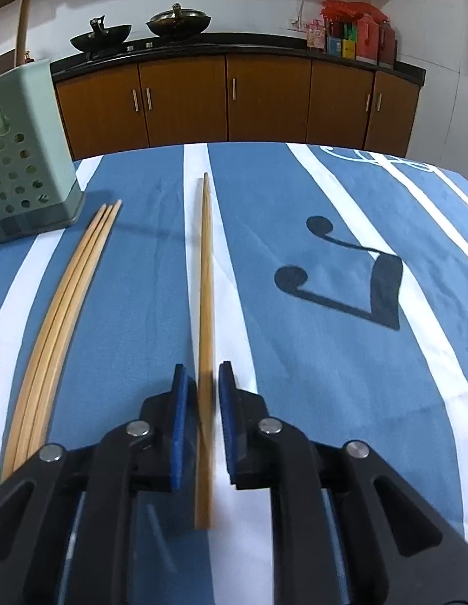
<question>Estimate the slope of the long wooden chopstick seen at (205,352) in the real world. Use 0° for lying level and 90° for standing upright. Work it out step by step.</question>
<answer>Ends: lower (204,529); upper (205,173)
Axis, upper to lower (right, down, forward): (0.06, 0.79, -0.61)
Up: (0.04, -0.63, -0.77)
Result: 1°</answer>
